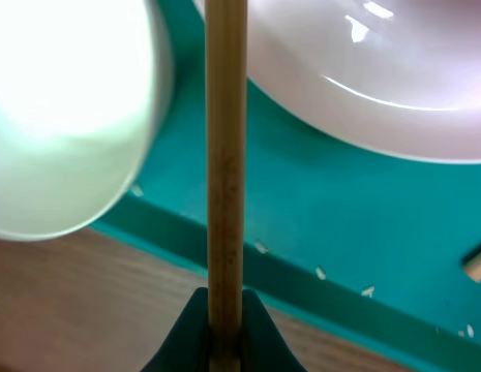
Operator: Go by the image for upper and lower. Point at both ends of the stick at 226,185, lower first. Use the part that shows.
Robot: 225,371 and 227,0
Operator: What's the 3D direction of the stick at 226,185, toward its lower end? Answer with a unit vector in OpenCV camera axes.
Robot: [-0.02, 0.95, 0.32]
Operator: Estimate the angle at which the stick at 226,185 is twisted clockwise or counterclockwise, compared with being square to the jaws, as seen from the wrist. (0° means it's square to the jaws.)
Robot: 0°
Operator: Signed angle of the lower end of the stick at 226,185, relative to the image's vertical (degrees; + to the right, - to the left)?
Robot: 0
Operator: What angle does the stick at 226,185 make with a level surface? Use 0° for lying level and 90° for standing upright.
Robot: 2°
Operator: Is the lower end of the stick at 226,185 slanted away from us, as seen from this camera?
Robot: yes
